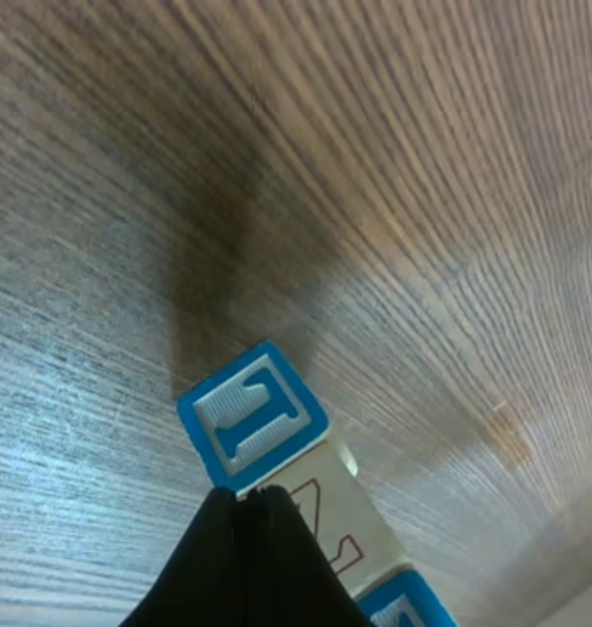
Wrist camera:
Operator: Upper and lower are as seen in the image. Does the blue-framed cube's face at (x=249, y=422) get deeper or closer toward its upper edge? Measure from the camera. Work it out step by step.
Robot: Normal (right, down, forward): (-0.31, -0.58, -0.76)
Result: Deeper.
